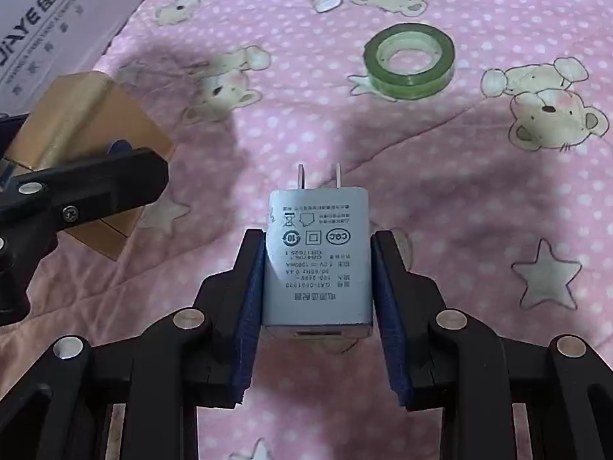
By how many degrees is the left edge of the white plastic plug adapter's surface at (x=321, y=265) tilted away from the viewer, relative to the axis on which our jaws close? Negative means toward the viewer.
7
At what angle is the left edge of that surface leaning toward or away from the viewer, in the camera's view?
away from the viewer by 6°
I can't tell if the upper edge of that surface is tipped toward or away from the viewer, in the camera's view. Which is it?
away from the viewer
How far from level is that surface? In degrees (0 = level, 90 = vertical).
8°
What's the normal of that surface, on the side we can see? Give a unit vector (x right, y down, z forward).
[-0.14, -0.38, -0.92]
